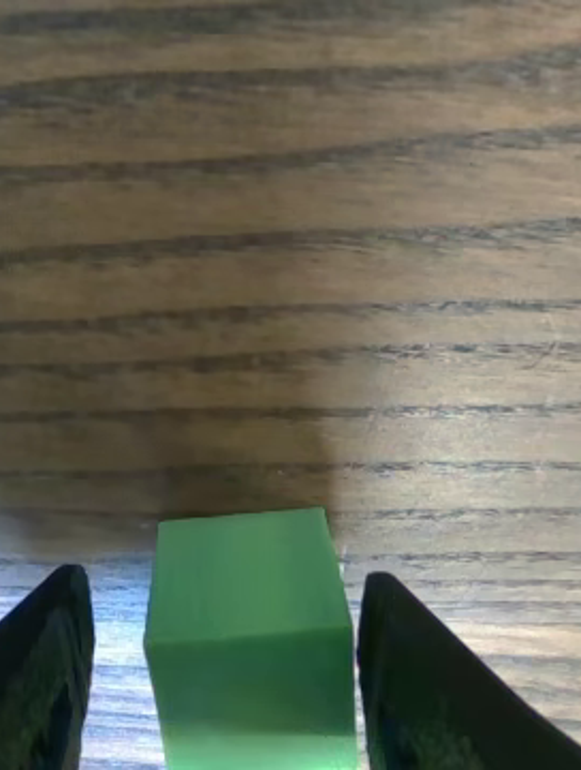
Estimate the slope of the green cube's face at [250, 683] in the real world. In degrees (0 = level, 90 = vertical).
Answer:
10°
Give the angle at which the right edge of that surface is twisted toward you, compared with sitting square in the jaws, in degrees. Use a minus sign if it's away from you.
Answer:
-5
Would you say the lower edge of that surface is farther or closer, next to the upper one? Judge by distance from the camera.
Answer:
farther
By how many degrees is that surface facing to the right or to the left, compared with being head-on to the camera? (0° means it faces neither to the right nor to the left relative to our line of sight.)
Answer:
right by 3°
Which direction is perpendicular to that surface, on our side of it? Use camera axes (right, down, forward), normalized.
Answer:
[0.10, 0.21, -0.97]
